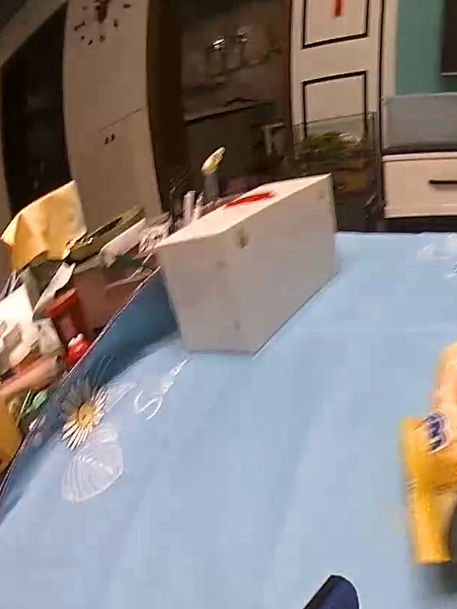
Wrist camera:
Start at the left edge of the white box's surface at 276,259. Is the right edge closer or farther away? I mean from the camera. farther away
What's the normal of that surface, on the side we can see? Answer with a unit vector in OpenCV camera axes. x=0.73, y=0.01, z=-0.69
